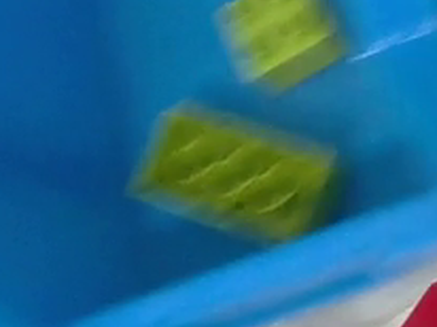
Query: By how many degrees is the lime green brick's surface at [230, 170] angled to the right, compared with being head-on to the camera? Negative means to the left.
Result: -31
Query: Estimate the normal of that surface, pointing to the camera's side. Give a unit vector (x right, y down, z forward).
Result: [-0.52, -0.18, -0.83]
